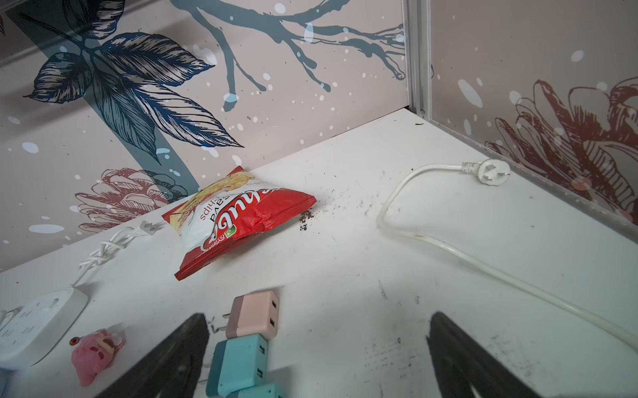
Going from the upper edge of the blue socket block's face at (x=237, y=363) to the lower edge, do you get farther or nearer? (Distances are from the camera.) nearer
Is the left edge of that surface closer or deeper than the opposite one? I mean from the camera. deeper
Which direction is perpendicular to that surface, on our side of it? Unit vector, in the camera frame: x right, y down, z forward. (-0.21, -0.76, -0.61)
